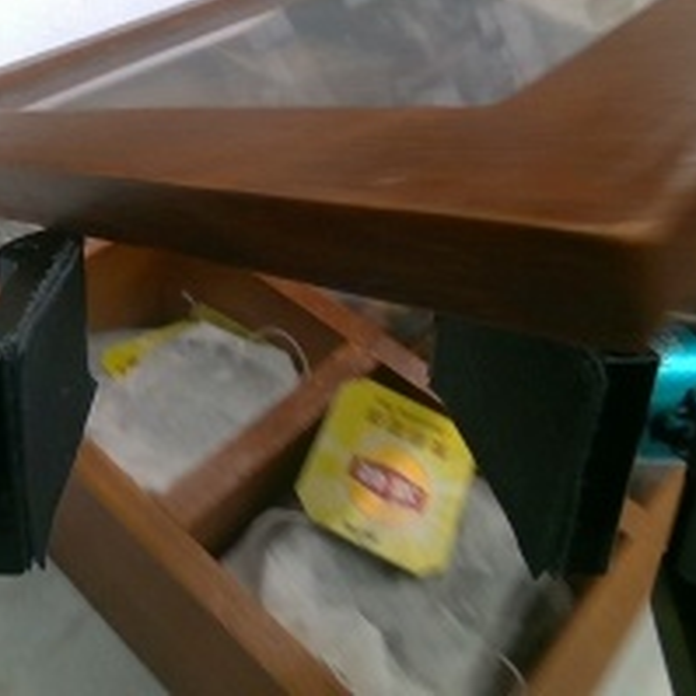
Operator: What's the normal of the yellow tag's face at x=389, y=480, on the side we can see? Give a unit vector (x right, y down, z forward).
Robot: x=0.29, y=-0.57, z=-0.77
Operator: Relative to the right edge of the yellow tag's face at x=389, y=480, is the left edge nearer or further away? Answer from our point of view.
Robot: nearer
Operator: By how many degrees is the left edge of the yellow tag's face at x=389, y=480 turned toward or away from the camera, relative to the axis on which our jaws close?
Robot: toward the camera by 8 deg
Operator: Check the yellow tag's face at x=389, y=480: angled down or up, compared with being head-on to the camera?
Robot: up
